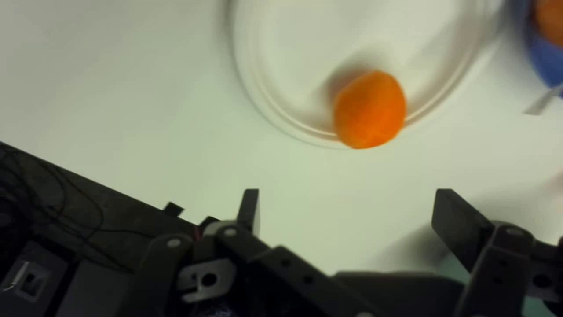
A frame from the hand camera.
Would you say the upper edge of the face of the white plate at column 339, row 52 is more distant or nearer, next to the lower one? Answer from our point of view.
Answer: nearer
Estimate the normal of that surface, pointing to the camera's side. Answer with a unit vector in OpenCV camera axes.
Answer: x=0.04, y=0.63, z=-0.77
